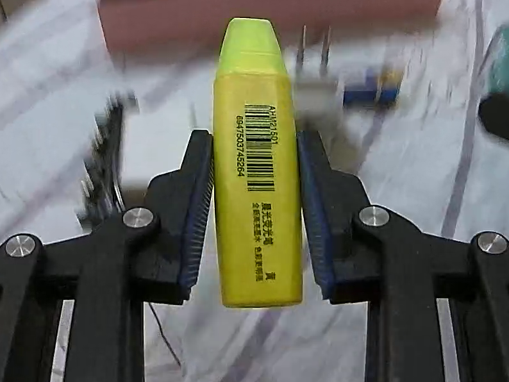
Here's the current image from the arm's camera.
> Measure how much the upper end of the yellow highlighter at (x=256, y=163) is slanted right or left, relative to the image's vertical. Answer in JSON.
{"direction": "left", "degrees": 2}
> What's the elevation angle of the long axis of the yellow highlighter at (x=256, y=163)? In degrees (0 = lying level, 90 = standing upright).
17 degrees
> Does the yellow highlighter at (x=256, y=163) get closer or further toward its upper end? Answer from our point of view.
Further
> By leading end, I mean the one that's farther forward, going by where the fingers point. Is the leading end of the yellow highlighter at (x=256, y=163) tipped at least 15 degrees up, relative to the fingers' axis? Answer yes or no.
Yes
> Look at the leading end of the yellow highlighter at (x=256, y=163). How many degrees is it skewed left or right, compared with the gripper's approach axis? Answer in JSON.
{"direction": "left", "degrees": 2}
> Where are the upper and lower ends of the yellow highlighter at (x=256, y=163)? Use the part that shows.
(x=251, y=17) and (x=261, y=306)
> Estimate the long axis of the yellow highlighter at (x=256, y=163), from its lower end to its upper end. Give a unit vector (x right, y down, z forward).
x=-0.03, y=-0.96, z=0.28
